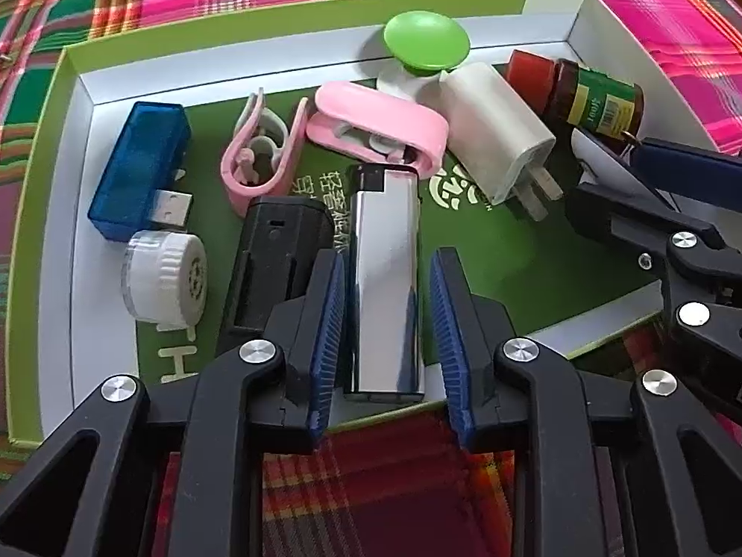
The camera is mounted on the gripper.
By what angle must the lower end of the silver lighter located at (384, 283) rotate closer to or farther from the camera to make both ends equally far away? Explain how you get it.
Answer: Ends: lower (387, 403); upper (381, 163)
Axis, upper to lower (right, down, forward): x=0.01, y=0.92, z=-0.39
Result: Turn it 24 deg farther from the camera
